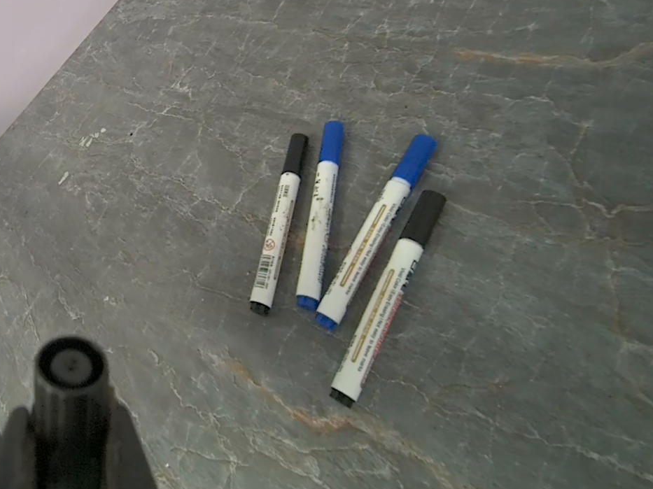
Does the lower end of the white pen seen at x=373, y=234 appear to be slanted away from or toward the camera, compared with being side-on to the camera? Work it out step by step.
Ends: lower x=320, y=326; upper x=428, y=136
Axis, upper to lower (right, down, forward): x=-0.48, y=0.84, z=-0.27
Result: Toward.
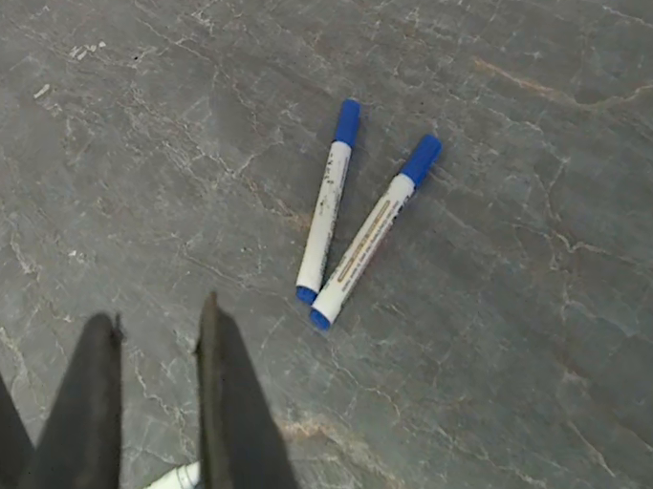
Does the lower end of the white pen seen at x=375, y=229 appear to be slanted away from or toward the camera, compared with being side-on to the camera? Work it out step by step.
Ends: lower x=313, y=324; upper x=436, y=137
Axis, upper to lower (right, down, forward): x=-0.58, y=0.76, z=-0.28
Result: Toward.
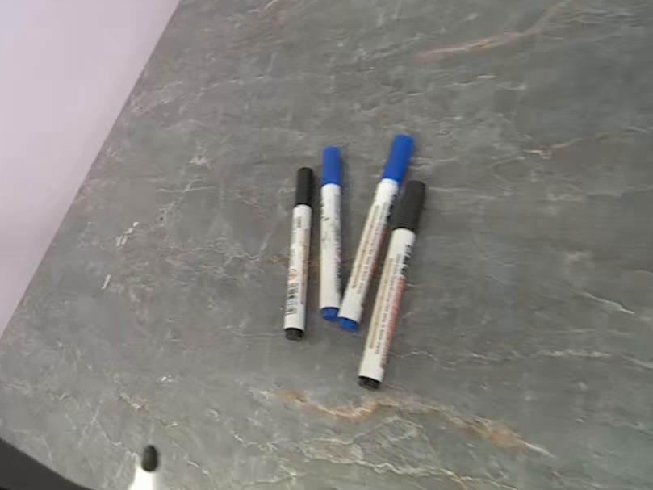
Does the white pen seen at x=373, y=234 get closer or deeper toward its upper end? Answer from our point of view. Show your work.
Ends: upper x=405, y=134; lower x=343, y=328
Axis, lower to upper (right, down, forward): x=0.29, y=-0.89, z=0.34
Result: Deeper.
